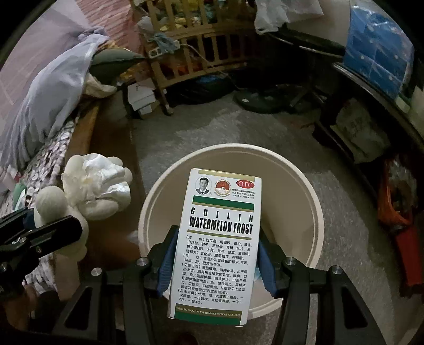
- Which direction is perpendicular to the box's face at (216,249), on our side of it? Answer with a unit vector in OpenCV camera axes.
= x=-0.01, y=-0.46, z=-0.89
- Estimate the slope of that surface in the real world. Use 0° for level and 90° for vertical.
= 11°
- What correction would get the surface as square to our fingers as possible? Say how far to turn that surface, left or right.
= turn it right by 1°
